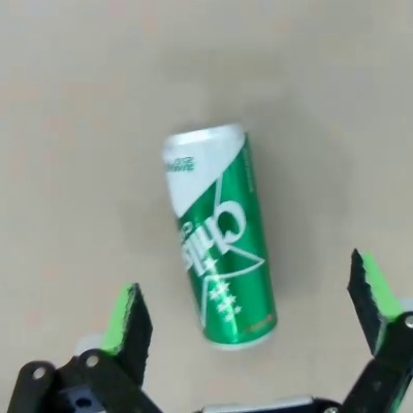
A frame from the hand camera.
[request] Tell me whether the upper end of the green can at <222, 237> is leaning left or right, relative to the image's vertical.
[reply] left
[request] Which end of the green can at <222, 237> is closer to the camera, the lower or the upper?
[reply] upper
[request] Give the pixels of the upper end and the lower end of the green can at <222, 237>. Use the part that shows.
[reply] <203, 129> and <243, 346>
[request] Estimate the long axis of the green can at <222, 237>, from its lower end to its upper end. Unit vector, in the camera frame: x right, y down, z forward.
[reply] [-0.18, -0.97, -0.18]
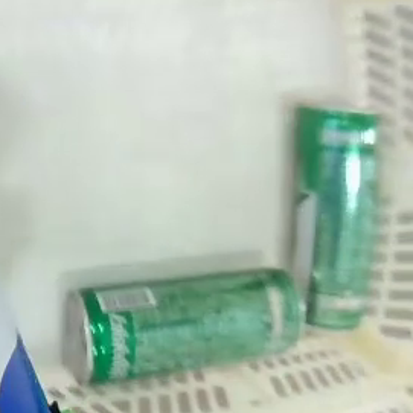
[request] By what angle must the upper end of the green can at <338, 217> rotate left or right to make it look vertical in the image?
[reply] 0°
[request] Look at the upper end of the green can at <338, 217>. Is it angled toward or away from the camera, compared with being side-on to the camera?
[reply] toward
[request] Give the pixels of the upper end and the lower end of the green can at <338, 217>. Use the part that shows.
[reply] <333, 105> and <332, 328>
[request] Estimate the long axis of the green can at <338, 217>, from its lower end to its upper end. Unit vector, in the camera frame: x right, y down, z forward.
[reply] [-0.04, -0.98, -0.19]
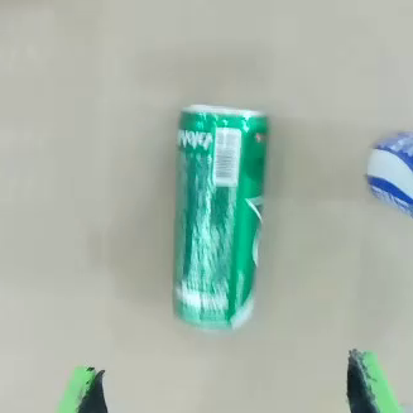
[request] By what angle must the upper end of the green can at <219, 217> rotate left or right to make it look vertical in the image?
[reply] turn it left by 1°
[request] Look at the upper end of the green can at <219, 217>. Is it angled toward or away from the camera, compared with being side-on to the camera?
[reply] toward
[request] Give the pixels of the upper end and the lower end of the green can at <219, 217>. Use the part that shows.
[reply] <222, 106> and <217, 328>
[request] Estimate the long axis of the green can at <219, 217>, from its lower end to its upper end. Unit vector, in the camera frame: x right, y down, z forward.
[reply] [0.01, -0.96, -0.27]
